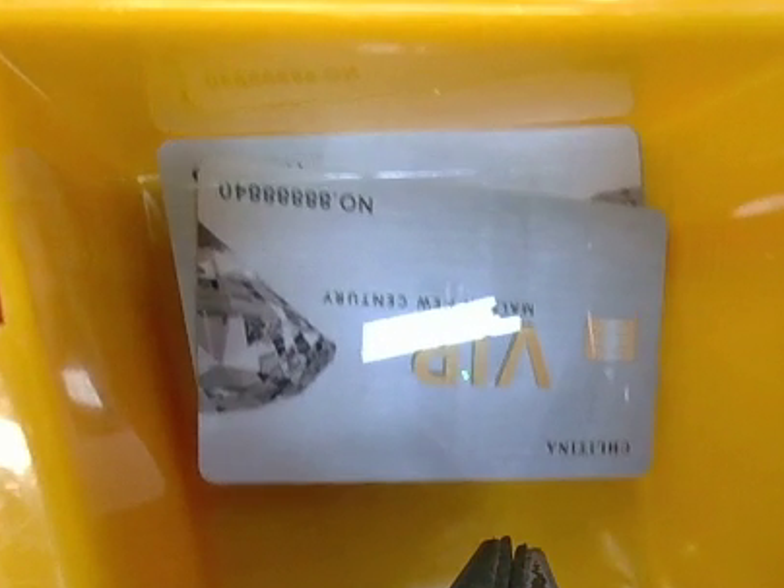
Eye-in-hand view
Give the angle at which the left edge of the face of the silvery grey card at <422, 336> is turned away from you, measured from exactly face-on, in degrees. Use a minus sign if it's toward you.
-7
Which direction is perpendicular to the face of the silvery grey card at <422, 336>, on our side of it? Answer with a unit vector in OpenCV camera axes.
(0.08, -0.02, -1.00)
